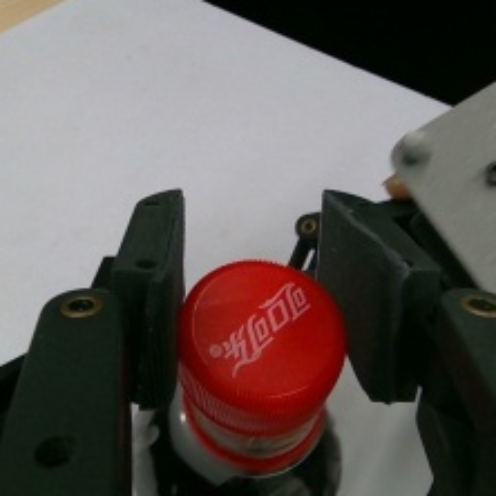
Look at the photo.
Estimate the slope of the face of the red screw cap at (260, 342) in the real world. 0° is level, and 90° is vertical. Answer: 5 degrees
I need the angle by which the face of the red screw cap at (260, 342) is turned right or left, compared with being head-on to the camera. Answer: Right by 7 degrees
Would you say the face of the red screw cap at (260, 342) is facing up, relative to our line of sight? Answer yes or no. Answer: Yes
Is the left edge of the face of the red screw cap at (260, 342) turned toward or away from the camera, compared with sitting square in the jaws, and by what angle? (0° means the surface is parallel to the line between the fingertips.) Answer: Toward by 2 degrees
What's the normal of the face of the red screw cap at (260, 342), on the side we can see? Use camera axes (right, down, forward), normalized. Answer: [0.08, -0.60, -0.80]
